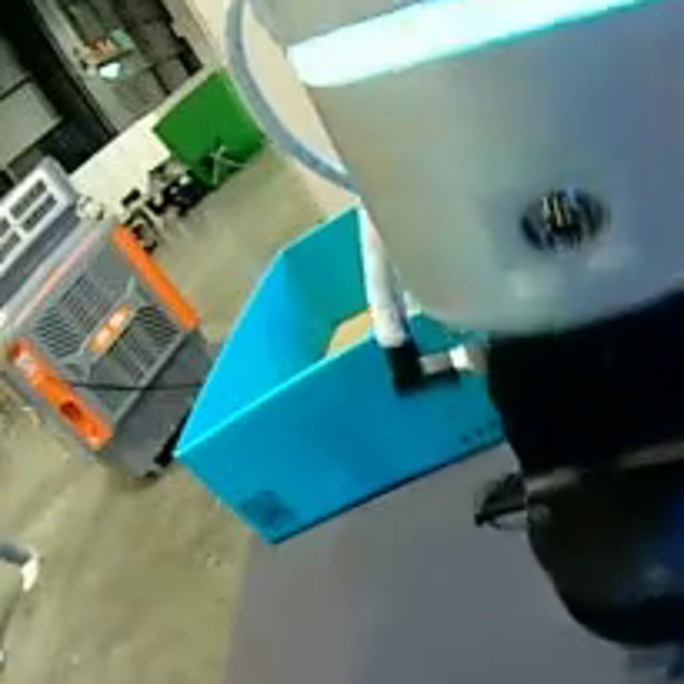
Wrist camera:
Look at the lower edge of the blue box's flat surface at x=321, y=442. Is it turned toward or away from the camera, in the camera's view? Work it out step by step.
Normal (right, down, forward): (-0.16, 0.58, -0.80)
Result: away from the camera
